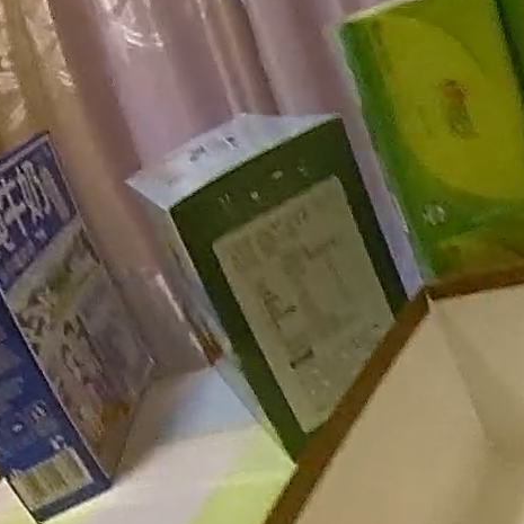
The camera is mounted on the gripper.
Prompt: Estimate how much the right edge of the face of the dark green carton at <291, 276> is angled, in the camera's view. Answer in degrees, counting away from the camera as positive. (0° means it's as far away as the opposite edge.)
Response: 17

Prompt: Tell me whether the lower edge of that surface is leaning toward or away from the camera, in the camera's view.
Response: Away.

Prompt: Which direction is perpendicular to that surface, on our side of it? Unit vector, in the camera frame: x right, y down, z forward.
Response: x=0.25, y=0.17, z=-0.95

